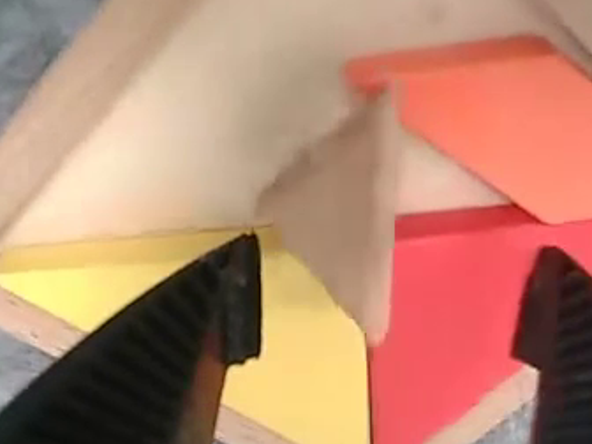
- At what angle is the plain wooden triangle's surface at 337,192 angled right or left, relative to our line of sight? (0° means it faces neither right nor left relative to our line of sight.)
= 49 degrees left
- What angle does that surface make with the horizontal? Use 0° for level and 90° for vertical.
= 75 degrees
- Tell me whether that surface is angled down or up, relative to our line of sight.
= up
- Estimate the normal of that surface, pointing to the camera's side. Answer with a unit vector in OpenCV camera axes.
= [-0.76, -0.27, -0.59]
